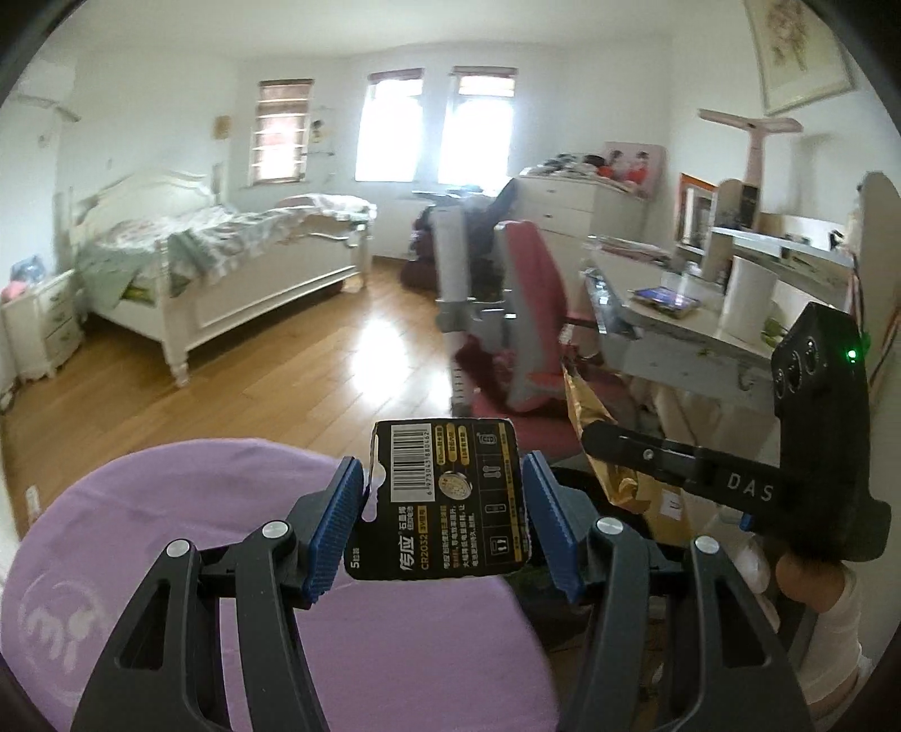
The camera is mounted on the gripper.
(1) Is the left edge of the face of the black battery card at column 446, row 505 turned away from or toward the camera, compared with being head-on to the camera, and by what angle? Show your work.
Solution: Normal (right, down, forward): (0.03, -0.59, -0.81)
Result: Toward the camera by 1 deg
